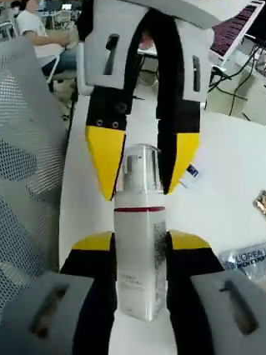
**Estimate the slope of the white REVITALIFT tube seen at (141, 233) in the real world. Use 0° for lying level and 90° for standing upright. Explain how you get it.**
Ends: upper (140, 144); lower (142, 320)
Axis, lower to upper (right, down, forward): (0.01, -0.97, 0.24)
Up: (0.19, -0.61, -0.77)
Result: 24°

